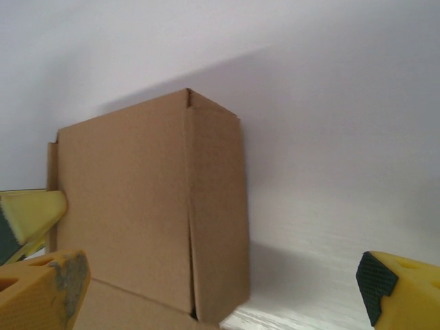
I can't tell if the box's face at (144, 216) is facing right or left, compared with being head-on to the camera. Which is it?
Left.
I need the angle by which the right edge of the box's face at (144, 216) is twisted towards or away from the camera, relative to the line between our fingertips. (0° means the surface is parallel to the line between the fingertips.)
38° towards the camera.
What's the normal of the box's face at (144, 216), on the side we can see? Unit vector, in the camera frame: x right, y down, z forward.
[-0.63, -0.04, -0.78]
